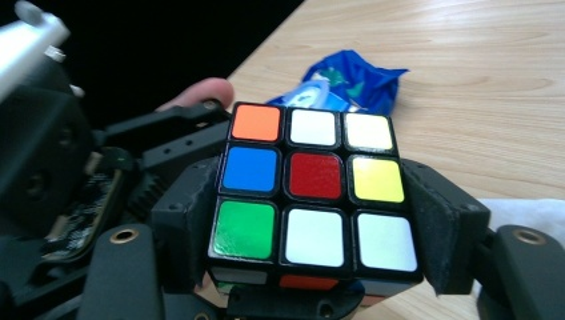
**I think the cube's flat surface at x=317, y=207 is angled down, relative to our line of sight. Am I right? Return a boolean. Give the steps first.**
Normal (right, down, forward): x=0.08, y=-0.54, z=-0.84
Result: false

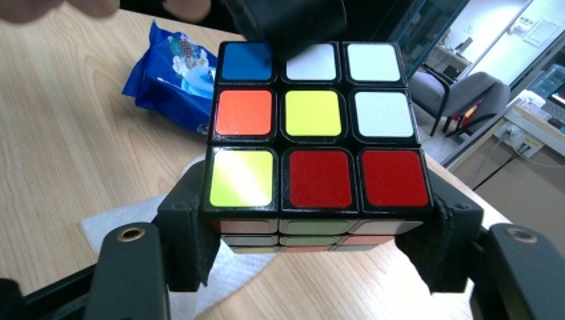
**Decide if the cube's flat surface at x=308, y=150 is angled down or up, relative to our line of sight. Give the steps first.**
Normal (right, down, forward): x=0.00, y=-0.37, z=-0.93
Result: up

